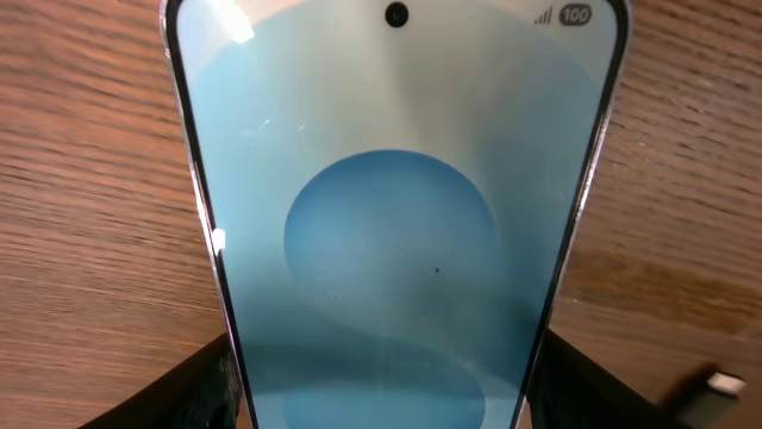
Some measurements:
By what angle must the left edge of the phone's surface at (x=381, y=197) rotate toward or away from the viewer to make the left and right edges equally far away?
turn it away from the viewer by 1°
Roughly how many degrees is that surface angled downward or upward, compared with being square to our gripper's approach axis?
up by 2°
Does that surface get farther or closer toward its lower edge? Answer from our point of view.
farther
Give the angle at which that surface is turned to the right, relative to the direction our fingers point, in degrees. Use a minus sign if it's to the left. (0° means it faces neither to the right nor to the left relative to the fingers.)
1
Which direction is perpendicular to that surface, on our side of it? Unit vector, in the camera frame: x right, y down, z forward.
[0.01, 0.41, -0.91]
